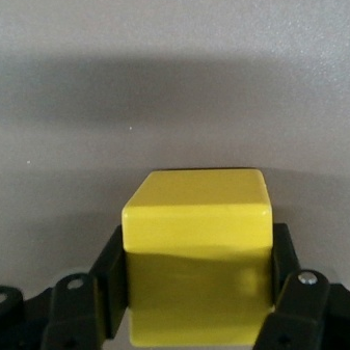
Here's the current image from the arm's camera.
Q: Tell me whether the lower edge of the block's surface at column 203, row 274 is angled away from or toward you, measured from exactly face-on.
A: away from me
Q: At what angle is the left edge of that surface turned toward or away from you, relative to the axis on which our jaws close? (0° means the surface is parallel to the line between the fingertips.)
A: away from me by 1 deg
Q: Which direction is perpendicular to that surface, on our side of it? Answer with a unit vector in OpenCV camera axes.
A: (-0.14, 0.22, -0.97)
